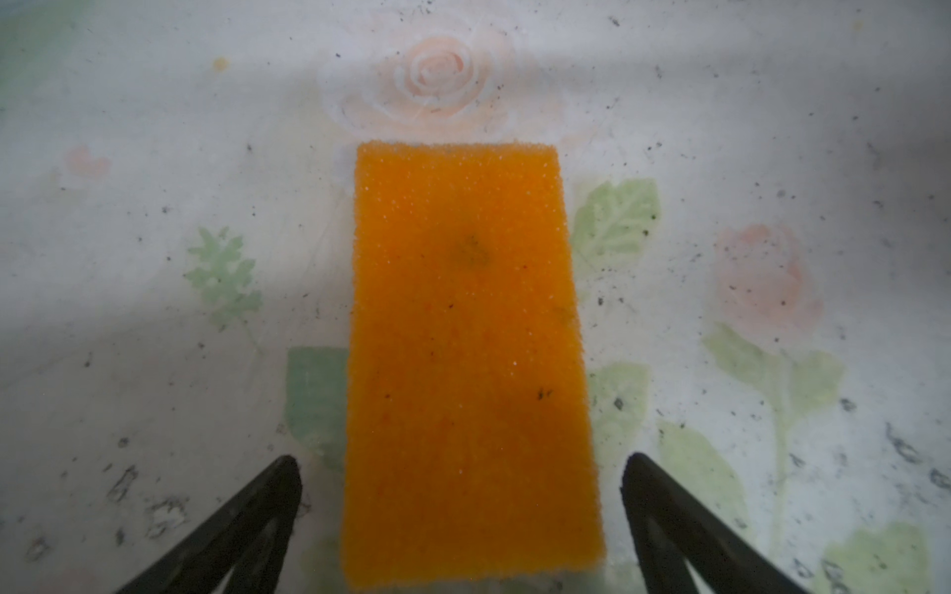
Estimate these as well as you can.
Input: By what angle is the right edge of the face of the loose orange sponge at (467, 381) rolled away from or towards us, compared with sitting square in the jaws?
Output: 4° away.
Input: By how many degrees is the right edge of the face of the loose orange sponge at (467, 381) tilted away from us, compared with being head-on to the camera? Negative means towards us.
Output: 6
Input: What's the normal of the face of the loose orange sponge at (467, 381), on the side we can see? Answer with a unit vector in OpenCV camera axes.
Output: x=0.12, y=-0.19, z=-0.97
